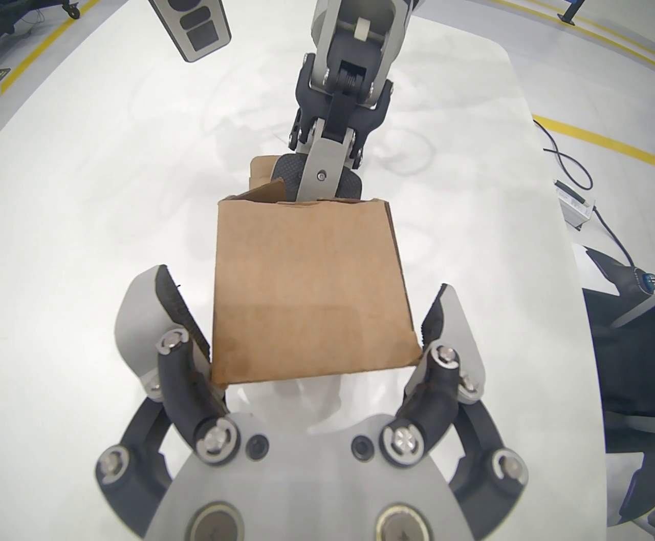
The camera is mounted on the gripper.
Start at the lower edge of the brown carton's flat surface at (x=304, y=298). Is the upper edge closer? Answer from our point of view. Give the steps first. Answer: Normal (right, down, forward): (0.15, -0.37, -0.92)
Result: no
